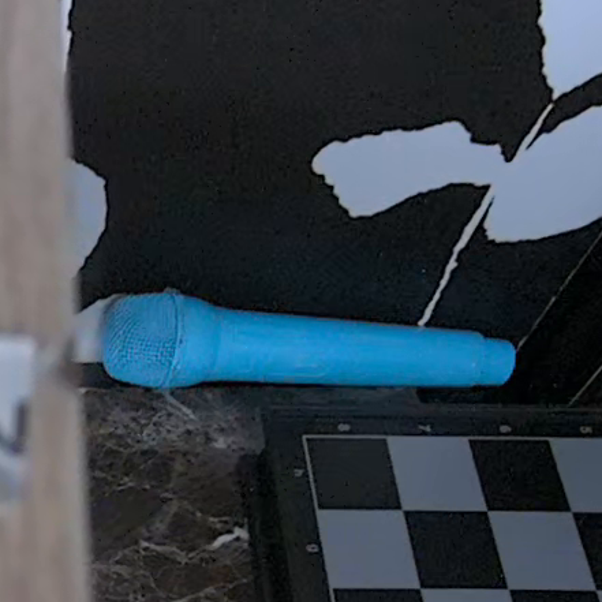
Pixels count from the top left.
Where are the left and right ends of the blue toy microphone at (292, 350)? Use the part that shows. (98, 335) and (512, 366)
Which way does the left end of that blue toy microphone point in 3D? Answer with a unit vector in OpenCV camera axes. [-0.88, -0.12, -0.45]
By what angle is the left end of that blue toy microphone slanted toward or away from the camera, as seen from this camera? Toward by 28°.
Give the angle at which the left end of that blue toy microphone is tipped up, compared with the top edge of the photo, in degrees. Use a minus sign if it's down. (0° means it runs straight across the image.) 4
